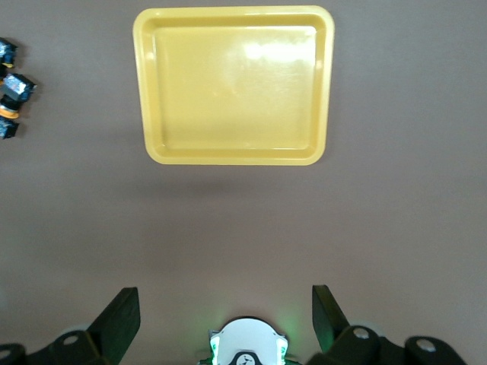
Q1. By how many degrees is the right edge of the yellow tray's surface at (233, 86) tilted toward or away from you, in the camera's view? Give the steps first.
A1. Normal (right, down, forward): [-0.07, 0.32, -0.94]
Result: toward by 6°

